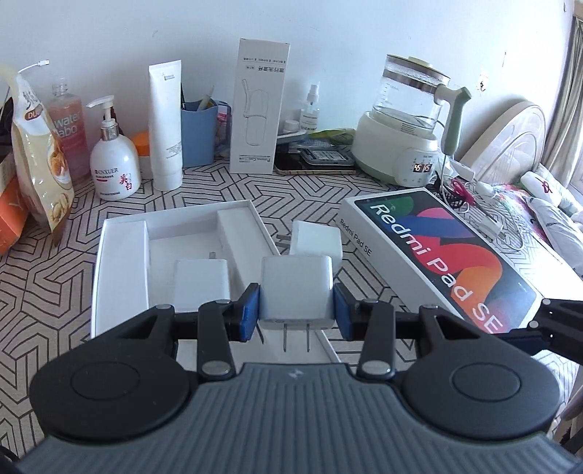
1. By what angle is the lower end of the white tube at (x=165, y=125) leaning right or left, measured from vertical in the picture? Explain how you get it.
Ends: lower (x=169, y=190); upper (x=166, y=60)
Result: right by 1 degree
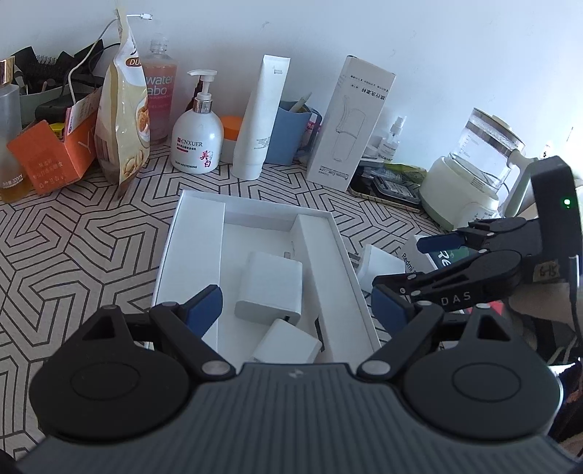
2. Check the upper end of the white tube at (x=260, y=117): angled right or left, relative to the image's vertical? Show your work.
Ends: upper (x=279, y=55); lower (x=242, y=179)
Result: right
